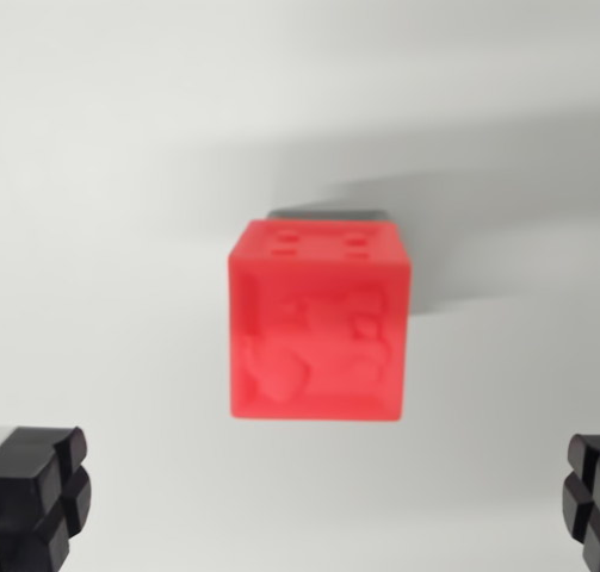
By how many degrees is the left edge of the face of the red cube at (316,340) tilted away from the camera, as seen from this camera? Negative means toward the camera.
1
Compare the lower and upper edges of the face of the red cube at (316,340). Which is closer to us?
the upper edge
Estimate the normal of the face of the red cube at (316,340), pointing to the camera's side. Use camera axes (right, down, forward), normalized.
(-0.04, 0.25, -0.97)
